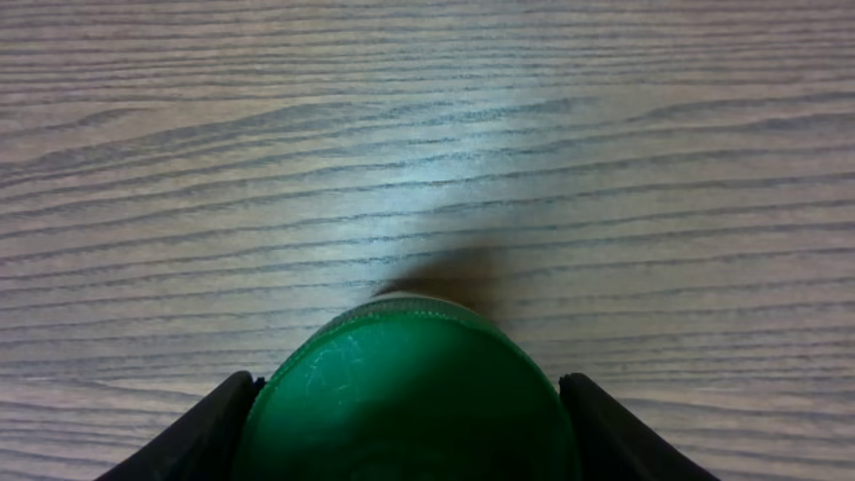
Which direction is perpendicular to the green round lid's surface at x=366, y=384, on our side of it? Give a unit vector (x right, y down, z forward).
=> [-0.05, -0.22, -0.97]
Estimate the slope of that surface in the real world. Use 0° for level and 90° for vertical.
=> 15 degrees
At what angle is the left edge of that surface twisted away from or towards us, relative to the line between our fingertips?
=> Away by 3 degrees
